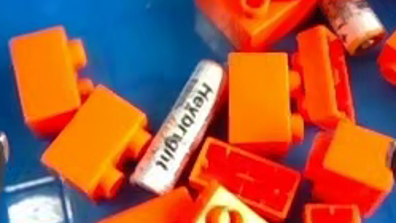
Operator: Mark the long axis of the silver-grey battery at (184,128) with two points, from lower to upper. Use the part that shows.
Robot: (148,191) and (220,66)
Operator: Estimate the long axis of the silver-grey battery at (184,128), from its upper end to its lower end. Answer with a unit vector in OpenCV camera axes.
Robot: (-0.47, 0.81, -0.36)
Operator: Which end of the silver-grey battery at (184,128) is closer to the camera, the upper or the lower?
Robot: Lower.
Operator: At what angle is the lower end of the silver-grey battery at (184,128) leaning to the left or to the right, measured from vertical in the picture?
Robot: Left by 30 degrees.
